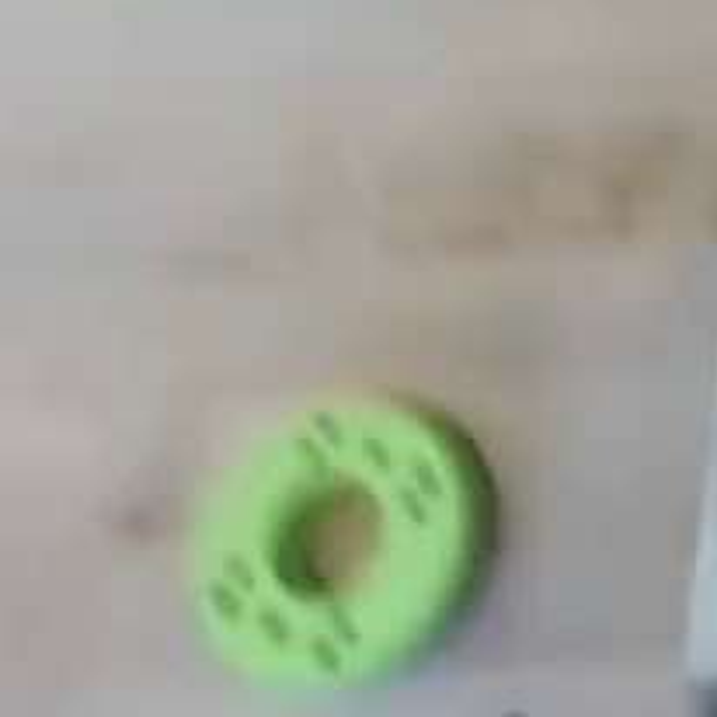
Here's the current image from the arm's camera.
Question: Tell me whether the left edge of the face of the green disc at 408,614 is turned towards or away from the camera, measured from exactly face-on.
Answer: away

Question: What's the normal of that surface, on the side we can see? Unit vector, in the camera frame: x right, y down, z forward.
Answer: (-0.50, -0.13, -0.86)

